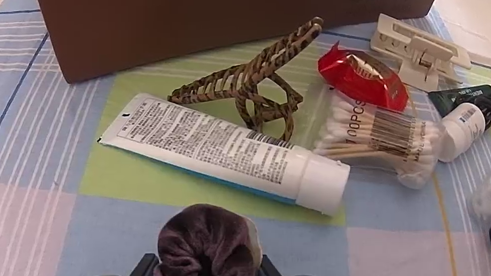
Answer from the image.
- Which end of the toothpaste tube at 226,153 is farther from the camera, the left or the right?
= Left.
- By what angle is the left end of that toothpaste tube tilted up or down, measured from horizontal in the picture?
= Up by 20 degrees.
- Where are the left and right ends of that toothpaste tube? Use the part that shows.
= 108,111 and 343,196
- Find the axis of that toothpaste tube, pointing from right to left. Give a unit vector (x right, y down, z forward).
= [-0.90, -0.31, 0.31]
